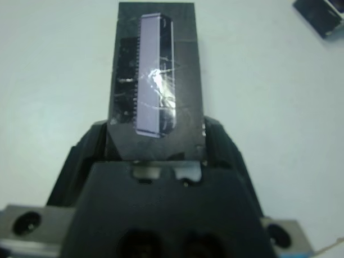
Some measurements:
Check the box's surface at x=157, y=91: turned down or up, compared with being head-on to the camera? Up
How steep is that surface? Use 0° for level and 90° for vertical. 8°
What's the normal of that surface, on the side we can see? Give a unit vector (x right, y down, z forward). [0.01, -0.26, -0.96]
